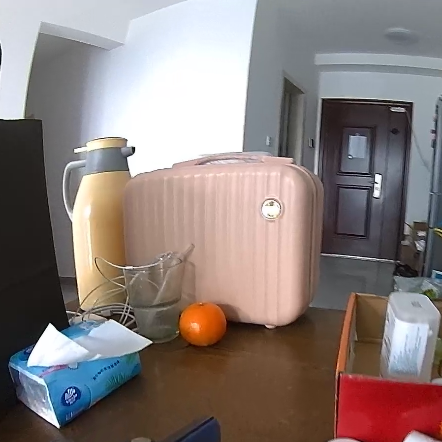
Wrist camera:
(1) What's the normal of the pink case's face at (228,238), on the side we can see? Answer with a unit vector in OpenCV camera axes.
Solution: [-0.41, 0.10, -0.91]
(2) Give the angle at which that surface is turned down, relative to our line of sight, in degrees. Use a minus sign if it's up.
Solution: 9
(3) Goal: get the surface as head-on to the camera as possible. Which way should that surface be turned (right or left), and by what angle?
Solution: Turn it right by 23 degrees
